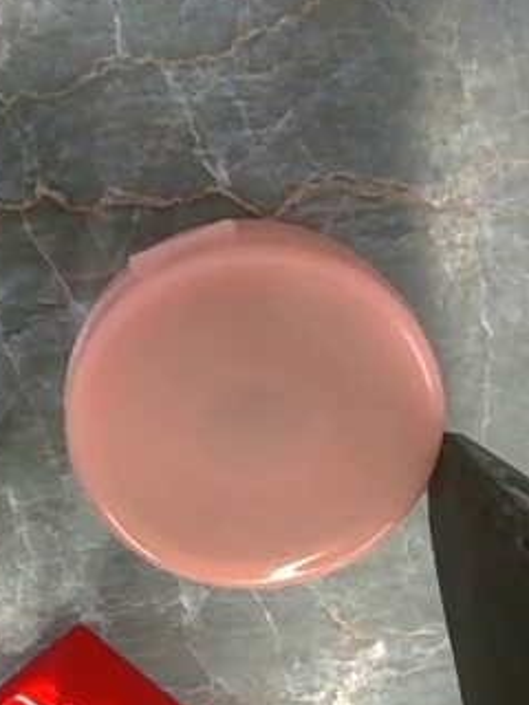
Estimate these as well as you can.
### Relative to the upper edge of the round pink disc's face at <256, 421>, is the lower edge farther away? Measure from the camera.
yes

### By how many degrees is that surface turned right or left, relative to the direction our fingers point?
0 deg

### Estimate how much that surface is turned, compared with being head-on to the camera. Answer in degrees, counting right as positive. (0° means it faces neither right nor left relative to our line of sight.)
3

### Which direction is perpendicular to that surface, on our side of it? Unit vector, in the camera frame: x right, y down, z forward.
x=0.06, y=0.30, z=-0.95

